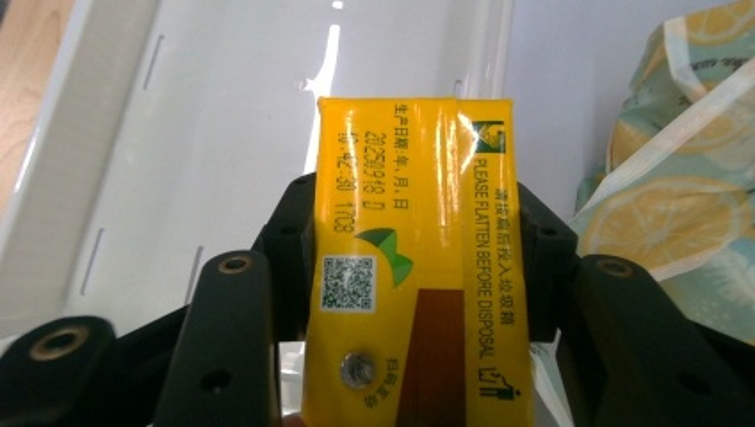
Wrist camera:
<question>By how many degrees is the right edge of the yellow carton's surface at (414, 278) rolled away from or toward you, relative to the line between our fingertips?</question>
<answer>Toward by 2°.</answer>
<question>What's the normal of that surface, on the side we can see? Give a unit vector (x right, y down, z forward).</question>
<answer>x=-0.03, y=-0.29, z=-0.96</answer>
